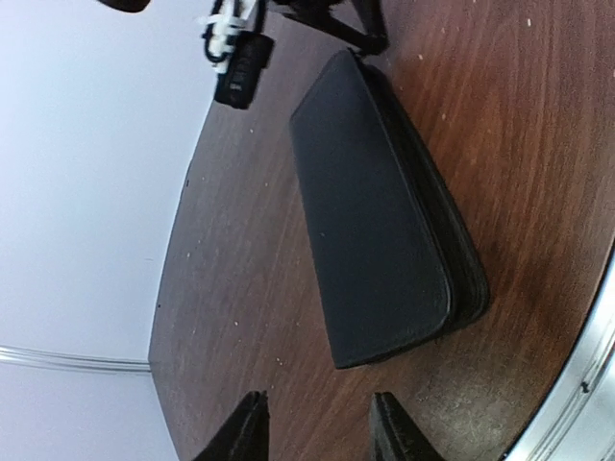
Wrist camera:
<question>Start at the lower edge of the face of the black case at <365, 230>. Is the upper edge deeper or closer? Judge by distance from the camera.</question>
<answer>Deeper</answer>
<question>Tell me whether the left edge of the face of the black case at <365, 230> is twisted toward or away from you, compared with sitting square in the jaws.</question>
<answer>Away</answer>
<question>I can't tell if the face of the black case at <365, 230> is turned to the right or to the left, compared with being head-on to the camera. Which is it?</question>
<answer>Left</answer>
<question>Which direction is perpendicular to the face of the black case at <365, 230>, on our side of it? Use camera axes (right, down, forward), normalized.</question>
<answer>[-0.84, -0.15, -0.52]</answer>
